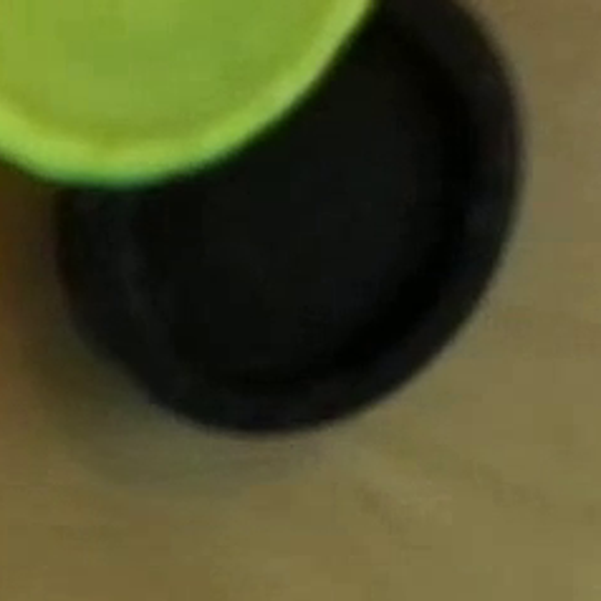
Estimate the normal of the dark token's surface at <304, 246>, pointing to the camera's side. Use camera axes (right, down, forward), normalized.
[0.39, 0.16, -0.91]
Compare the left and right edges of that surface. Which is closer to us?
left
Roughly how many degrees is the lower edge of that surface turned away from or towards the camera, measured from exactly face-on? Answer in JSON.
{"direction": "away", "degrees": 9}
